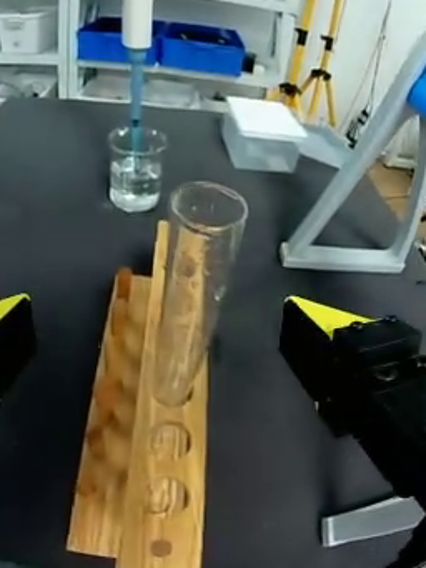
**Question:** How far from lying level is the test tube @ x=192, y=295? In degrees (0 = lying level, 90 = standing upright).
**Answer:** 88°

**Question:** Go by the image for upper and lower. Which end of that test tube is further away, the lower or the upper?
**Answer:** Lower

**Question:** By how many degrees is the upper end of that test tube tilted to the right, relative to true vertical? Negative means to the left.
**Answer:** -2

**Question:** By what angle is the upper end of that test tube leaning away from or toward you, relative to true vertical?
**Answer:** 1° toward

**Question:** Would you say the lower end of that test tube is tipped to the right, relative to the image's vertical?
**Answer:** No

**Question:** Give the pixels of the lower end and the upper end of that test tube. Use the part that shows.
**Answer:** x=169, y=406 and x=211, y=182

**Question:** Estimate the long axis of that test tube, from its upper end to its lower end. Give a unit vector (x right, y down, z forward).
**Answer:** (-0.14, 0.63, 0.76)

